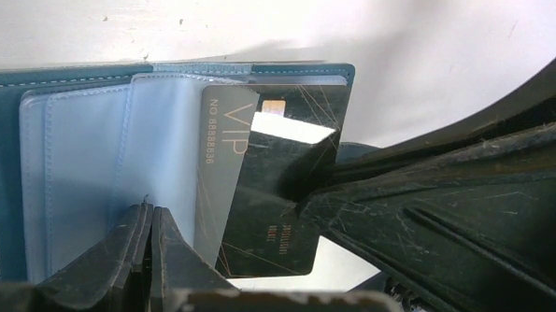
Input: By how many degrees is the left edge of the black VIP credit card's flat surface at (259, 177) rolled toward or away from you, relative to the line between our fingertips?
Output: 5 deg toward
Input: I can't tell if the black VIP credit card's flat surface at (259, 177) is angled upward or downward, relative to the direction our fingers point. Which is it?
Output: up
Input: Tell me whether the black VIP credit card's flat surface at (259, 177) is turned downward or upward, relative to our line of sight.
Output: down
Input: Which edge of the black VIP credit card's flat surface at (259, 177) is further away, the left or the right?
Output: right
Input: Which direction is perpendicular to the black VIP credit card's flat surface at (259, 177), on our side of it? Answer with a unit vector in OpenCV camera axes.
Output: (0.31, 0.37, -0.88)
